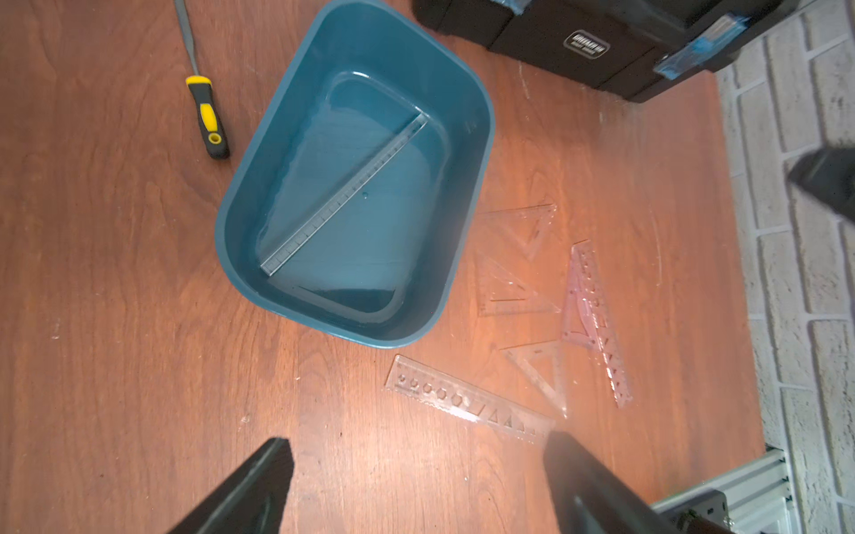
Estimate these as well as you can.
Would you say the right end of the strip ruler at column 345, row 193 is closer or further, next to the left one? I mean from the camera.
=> Further.
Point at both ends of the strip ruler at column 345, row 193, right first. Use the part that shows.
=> column 426, row 116 and column 264, row 271
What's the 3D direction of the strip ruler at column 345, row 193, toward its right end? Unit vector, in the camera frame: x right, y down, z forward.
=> x=0.61, y=-0.71, z=0.35
